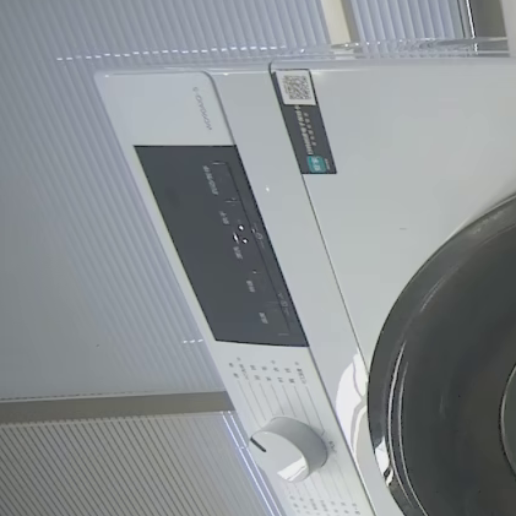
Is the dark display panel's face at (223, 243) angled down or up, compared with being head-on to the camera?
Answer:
Down.
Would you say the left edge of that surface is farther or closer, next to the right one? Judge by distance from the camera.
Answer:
Farther.
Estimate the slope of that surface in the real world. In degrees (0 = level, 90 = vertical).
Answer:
85 degrees.
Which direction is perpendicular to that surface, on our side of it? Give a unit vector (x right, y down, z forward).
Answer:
(-0.56, 0.39, -0.73)
